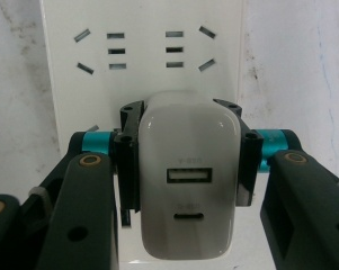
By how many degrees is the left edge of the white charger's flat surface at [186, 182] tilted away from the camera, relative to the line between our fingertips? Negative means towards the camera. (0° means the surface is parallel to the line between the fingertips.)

0

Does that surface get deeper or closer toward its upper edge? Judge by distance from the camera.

Closer

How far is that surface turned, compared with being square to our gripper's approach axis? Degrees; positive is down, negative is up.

-3

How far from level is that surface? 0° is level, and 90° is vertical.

1 degree

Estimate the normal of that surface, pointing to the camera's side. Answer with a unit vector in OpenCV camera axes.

[0.04, 0.26, -0.97]

